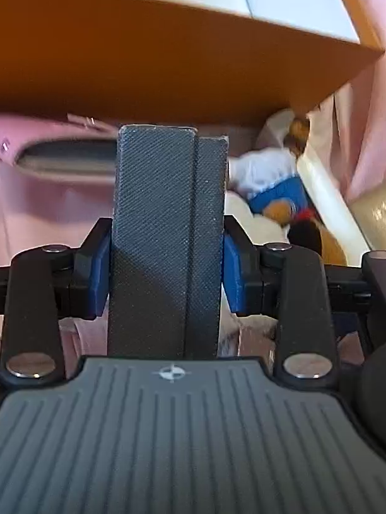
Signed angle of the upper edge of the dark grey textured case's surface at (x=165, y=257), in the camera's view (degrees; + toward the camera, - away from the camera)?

4

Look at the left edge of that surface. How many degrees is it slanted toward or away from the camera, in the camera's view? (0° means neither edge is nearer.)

2 degrees toward.

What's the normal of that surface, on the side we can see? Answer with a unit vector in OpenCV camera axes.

x=0.10, y=0.07, z=-0.99

